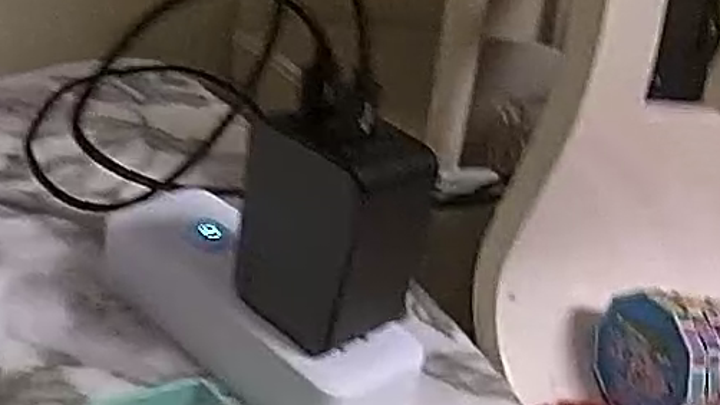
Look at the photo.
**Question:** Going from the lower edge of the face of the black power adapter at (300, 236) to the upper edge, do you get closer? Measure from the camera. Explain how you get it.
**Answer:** Normal (right, down, forward): (-0.62, 0.26, -0.74)
Result: Yes

